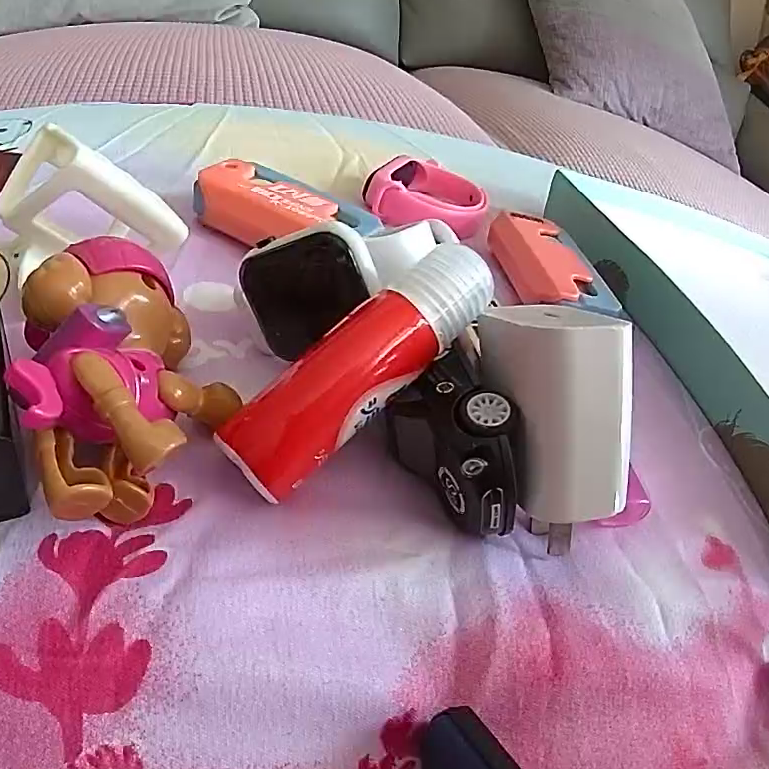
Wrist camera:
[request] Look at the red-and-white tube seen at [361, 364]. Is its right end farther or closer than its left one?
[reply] farther
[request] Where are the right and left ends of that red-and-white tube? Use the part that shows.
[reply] [478, 256] and [243, 473]
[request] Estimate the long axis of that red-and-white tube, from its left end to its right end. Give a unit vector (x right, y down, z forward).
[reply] [0.69, -0.65, 0.32]
